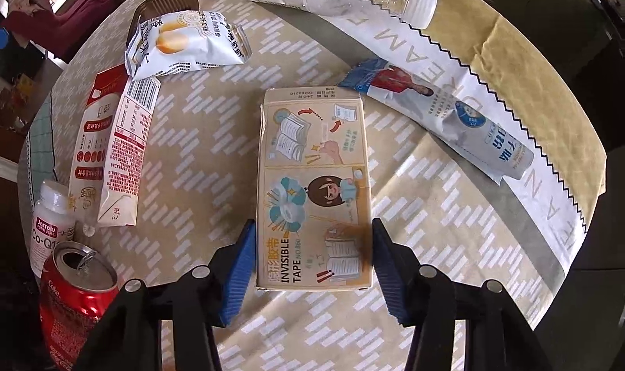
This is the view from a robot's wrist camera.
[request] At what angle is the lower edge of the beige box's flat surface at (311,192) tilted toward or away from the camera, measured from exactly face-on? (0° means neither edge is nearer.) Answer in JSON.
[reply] {"direction": "toward", "degrees": 10}
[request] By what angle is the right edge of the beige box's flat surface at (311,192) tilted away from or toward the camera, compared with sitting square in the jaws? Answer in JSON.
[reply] {"direction": "toward", "degrees": 4}
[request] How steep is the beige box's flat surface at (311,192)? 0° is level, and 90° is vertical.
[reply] 2 degrees.
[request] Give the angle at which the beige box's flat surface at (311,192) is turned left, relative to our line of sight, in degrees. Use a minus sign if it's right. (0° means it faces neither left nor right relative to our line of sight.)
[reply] 4
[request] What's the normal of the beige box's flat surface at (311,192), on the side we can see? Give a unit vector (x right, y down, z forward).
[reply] [-0.06, -0.20, -0.98]
